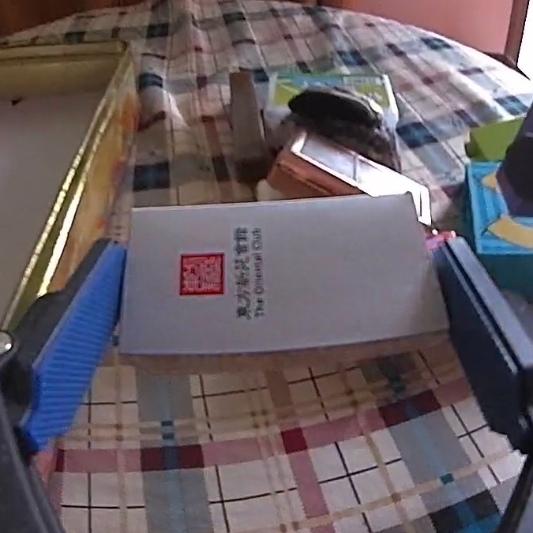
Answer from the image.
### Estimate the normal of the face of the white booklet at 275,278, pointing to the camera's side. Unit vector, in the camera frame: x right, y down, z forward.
(-0.05, -0.39, -0.92)

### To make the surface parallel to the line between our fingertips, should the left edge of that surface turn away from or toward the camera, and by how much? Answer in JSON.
{"turn": "toward", "degrees": 3}

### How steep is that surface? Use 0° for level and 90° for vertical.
20°

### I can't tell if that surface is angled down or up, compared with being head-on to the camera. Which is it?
Up

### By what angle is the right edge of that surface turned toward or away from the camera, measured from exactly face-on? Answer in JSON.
{"direction": "toward", "degrees": 2}

